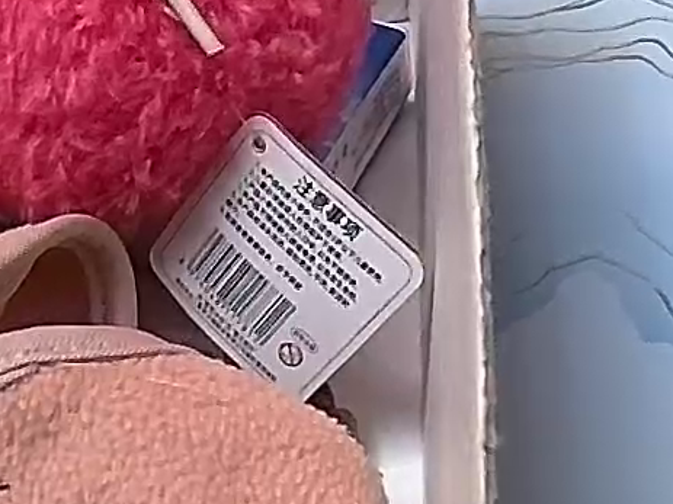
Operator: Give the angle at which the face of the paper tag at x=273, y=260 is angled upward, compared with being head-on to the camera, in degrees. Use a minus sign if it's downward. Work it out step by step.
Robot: Normal (right, down, forward): [-0.41, -0.06, -0.91]
Result: 4
